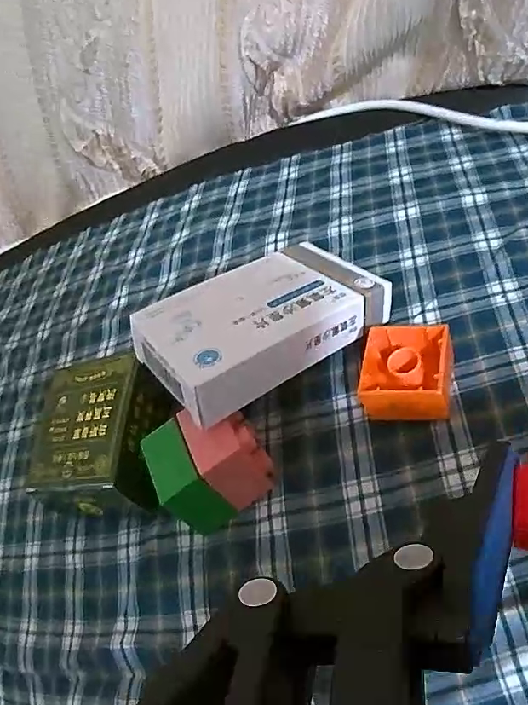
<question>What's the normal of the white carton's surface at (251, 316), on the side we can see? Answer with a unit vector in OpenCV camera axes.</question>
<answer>(-0.11, -0.81, -0.57)</answer>
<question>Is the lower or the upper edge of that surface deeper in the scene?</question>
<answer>Upper.</answer>
